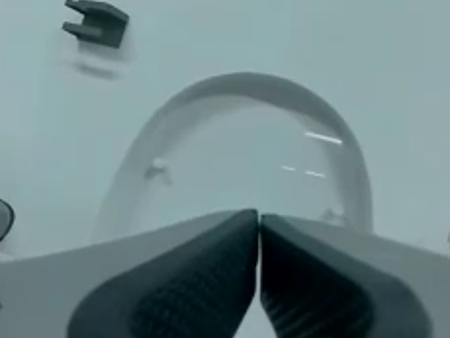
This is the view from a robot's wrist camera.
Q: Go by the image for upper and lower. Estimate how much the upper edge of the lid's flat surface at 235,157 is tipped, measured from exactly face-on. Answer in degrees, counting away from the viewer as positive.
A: 4
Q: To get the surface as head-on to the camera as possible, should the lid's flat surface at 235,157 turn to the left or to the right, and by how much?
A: turn it 8° right
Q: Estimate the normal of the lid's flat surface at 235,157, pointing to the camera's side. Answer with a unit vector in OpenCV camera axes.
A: x=-0.17, y=-0.03, z=-0.99
